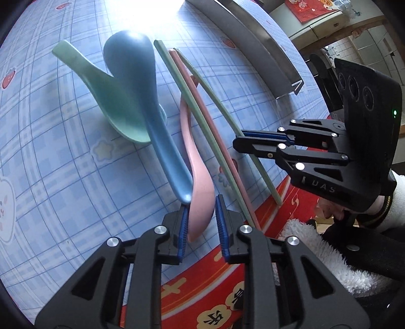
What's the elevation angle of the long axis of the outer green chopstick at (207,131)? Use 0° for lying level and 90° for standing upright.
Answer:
5°.
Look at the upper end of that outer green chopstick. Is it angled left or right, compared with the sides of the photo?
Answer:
Left.
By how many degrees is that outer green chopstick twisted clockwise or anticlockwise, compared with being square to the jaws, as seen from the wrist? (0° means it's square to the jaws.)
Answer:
28° anticlockwise.
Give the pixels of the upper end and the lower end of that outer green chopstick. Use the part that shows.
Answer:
(155,39) and (253,227)
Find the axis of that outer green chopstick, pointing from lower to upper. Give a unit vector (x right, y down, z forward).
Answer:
(-0.46, -0.86, -0.23)
